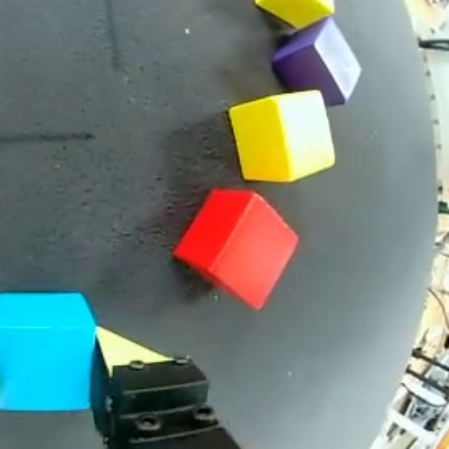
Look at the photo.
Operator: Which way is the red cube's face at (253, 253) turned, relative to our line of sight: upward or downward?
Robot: Downward
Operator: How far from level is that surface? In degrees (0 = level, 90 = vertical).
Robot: 4 degrees
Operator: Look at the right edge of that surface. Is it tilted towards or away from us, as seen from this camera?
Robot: Away from us
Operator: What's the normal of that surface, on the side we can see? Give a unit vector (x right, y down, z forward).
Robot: [0.52, 0.08, -0.85]
